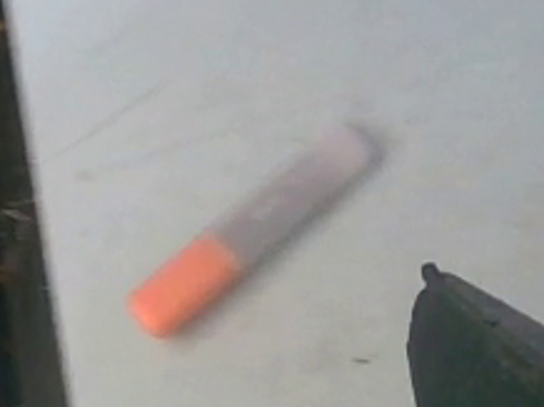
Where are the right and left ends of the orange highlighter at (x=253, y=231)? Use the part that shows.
(x=367, y=135) and (x=140, y=325)
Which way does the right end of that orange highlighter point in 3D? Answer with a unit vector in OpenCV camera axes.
[0.73, -0.62, 0.29]
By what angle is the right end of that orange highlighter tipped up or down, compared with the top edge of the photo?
40 degrees up.
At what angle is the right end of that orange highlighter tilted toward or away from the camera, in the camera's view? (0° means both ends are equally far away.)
15 degrees away from the camera.
